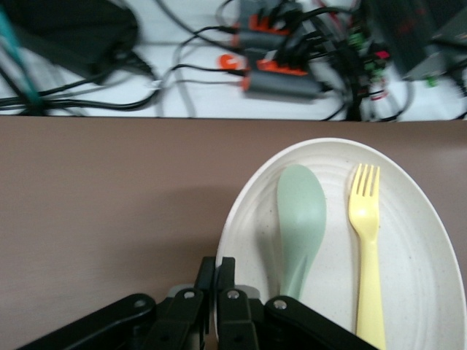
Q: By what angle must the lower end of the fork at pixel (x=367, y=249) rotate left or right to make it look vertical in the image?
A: turn it 3 degrees left
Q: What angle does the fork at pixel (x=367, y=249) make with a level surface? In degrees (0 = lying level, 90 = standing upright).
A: 6 degrees
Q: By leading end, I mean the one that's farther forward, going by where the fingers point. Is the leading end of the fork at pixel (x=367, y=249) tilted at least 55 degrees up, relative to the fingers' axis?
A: yes
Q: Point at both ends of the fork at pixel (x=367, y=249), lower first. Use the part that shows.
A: (x=373, y=348) and (x=362, y=163)
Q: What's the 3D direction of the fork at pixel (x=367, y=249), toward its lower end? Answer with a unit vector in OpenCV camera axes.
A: x=-0.05, y=0.97, z=-0.24
